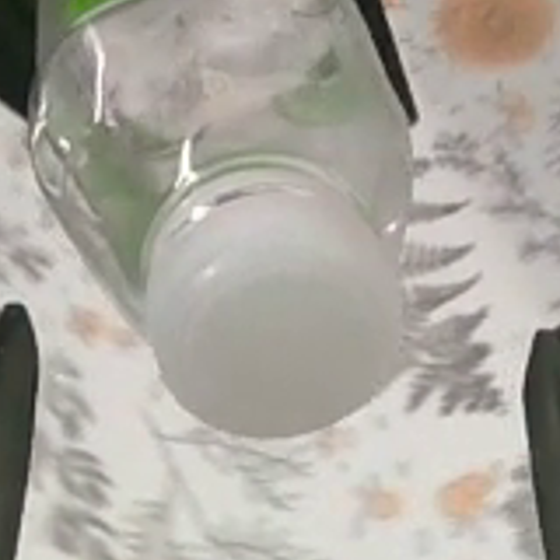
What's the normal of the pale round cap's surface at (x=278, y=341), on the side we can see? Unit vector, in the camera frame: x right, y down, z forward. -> [0.13, 0.48, -0.87]
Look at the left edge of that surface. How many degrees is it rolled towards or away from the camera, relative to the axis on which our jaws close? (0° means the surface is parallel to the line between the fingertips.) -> 8° towards
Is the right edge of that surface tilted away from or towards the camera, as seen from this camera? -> away
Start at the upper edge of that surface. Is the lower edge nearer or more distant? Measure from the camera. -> more distant
